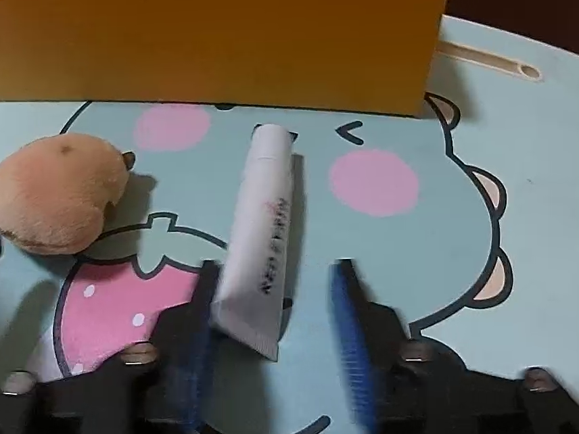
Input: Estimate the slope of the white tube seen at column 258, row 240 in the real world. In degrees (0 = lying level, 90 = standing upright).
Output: 3 degrees.
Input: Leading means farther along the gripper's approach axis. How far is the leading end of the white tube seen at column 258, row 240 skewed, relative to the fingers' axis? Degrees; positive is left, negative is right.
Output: -6
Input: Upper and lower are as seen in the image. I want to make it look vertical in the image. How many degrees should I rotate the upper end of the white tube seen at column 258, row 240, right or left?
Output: Turn it left by 8 degrees.
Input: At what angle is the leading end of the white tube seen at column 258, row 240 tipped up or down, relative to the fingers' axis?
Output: Up by 30 degrees.
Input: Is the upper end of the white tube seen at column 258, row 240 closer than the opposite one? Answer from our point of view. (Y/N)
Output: N
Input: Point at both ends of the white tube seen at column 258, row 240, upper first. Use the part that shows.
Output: column 275, row 124 and column 242, row 356
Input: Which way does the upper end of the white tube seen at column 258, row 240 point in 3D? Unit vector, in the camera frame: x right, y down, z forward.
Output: x=0.07, y=-0.78, z=0.62
